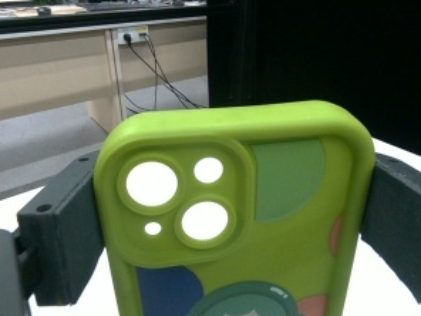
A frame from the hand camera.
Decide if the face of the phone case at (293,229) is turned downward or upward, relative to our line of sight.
down
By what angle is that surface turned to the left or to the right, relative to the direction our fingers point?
6 degrees right
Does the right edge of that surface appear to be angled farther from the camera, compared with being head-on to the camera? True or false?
true
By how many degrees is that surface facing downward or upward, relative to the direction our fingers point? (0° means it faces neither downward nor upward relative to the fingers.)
1 degree down
